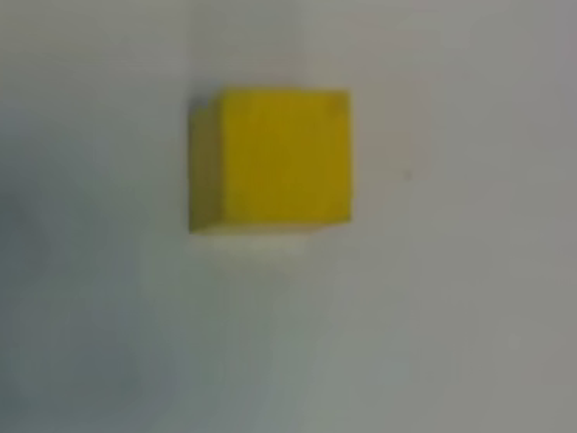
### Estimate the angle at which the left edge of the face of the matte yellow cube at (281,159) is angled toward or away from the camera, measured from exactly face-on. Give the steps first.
Normal (right, down, forward): [0.30, -0.13, -0.95]
Result: 17 degrees toward

